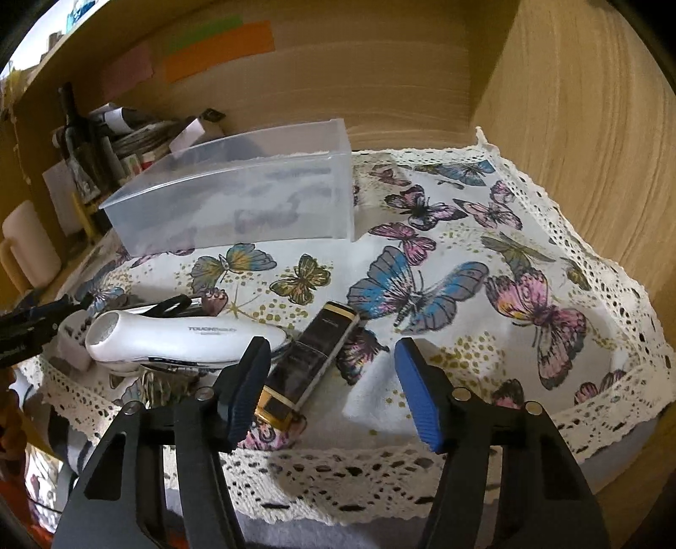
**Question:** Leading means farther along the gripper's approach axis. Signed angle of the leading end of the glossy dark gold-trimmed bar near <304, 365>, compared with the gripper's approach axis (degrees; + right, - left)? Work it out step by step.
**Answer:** Ends: upper <345, 304>; lower <262, 425>
Axis, lower to upper (right, down, forward): (0.46, -0.59, 0.66)
Fingers: (-0.03, -0.24, 0.97)
Result: 32

